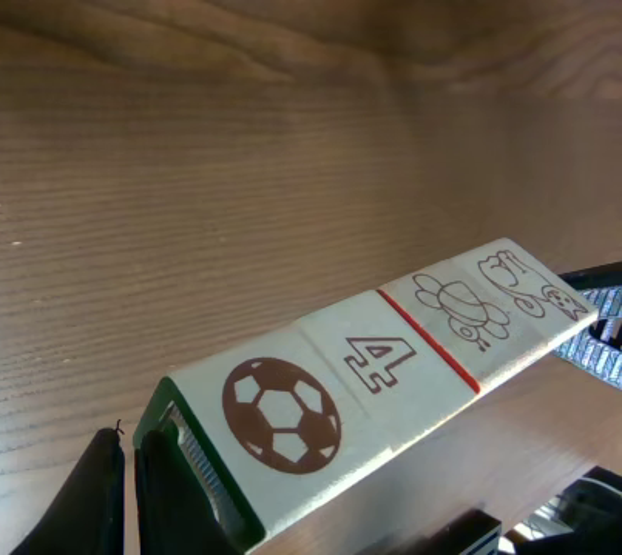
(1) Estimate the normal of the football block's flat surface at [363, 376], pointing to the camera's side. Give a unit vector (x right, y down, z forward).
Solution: x=0.46, y=-0.65, z=-0.60
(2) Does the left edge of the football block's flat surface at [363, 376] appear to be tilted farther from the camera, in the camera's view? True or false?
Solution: False.
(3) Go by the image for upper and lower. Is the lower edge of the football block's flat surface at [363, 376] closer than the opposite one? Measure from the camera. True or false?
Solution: True.
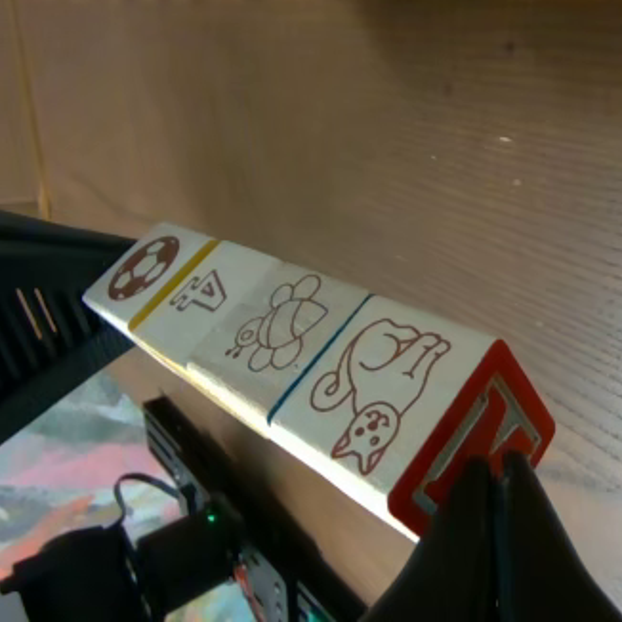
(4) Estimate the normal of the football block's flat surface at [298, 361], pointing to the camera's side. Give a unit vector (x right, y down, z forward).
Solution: x=-0.54, y=-0.60, z=-0.59
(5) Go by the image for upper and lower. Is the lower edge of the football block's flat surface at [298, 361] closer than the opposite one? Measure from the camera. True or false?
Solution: True.
